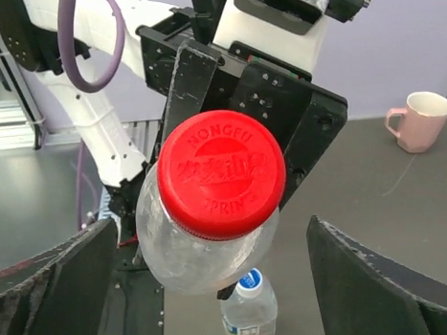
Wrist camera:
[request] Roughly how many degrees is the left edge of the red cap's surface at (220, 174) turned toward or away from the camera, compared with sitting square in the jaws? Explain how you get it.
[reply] Normal (right, down, forward): (0.01, -0.33, -0.94)
Line between the fingertips: (1.00, 0.01, 0.02)
Result: 1° away
